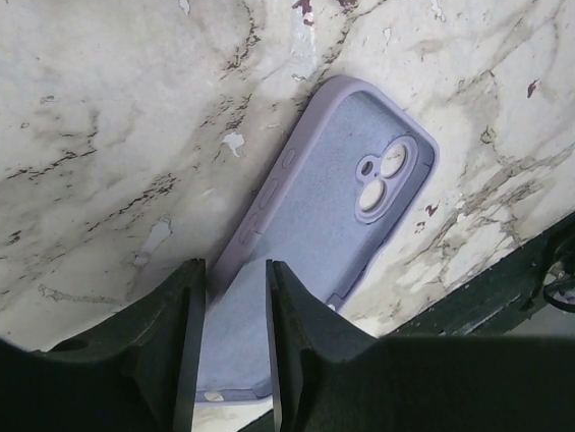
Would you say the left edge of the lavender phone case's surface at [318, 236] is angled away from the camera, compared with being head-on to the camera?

no

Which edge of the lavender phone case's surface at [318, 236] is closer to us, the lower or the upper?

the upper edge

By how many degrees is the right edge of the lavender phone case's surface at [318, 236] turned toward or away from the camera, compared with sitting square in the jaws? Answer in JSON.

{"direction": "away", "degrees": 28}

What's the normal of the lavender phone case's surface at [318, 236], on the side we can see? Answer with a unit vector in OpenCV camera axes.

[0.53, 0.49, -0.69]

